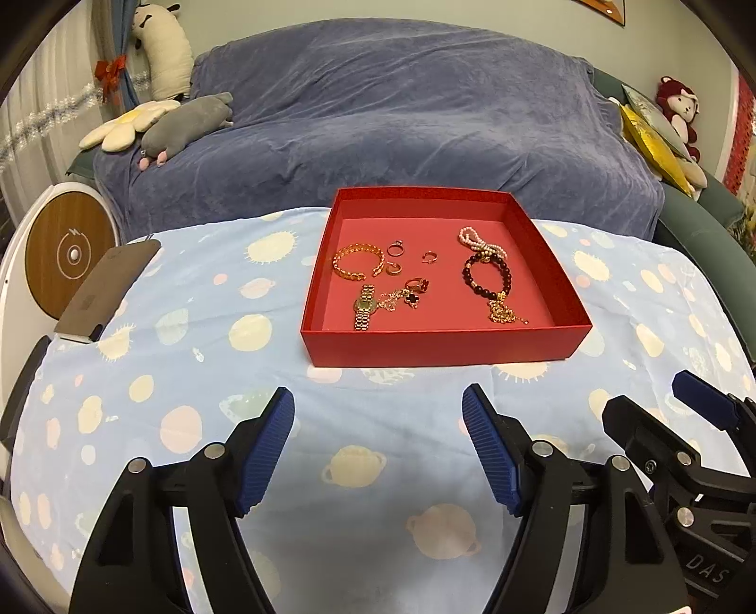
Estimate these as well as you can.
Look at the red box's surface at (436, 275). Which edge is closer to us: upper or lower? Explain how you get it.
Normal (right, down, forward): x=-0.03, y=-0.66, z=-0.75
Result: the lower edge
